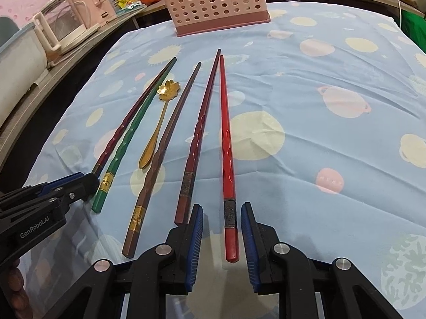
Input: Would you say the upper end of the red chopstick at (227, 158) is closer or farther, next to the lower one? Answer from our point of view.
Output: farther
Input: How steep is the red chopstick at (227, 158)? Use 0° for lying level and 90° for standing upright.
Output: 0°
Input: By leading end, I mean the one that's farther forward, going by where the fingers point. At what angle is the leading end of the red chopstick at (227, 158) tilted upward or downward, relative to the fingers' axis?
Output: 40° upward
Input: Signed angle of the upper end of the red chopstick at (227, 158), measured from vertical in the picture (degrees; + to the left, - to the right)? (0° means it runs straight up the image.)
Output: 3
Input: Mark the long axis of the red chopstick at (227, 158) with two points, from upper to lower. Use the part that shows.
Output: (221, 54) and (232, 262)
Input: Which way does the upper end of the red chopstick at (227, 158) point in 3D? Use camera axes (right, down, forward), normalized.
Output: (0.00, -0.82, 0.58)
